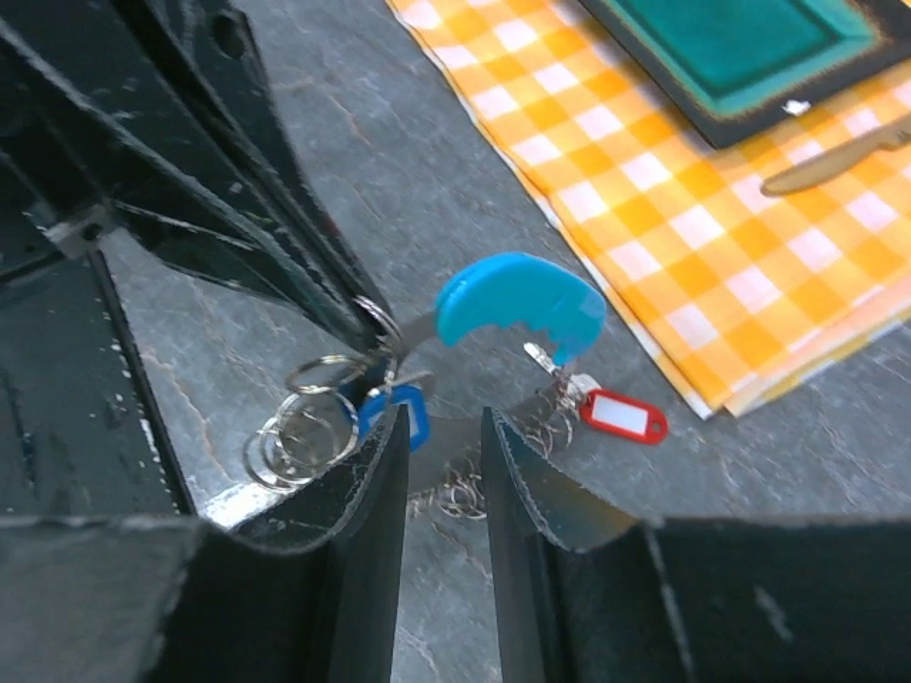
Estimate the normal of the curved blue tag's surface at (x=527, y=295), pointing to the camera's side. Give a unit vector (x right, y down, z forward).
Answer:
(0.47, 0.53, -0.70)
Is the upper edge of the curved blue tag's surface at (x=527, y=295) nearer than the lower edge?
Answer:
Yes
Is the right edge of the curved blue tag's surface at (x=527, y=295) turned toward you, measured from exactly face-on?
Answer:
No
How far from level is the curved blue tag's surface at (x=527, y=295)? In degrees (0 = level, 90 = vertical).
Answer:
63°
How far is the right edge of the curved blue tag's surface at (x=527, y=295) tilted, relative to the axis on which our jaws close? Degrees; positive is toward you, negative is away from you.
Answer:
-28
